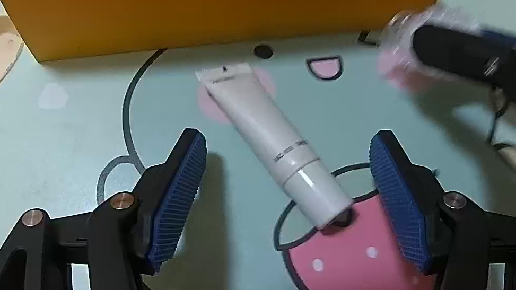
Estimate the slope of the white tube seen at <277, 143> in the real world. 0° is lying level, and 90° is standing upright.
3 degrees.
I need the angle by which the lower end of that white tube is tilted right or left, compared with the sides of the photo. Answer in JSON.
{"direction": "right", "degrees": 38}
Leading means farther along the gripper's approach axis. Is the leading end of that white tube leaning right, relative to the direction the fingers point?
No.
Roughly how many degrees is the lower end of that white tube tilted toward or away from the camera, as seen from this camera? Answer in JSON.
{"direction": "toward", "degrees": 24}
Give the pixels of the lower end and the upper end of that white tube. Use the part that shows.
<343, 225> and <215, 59>
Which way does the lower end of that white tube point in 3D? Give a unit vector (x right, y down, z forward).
[0.53, 0.75, -0.40]
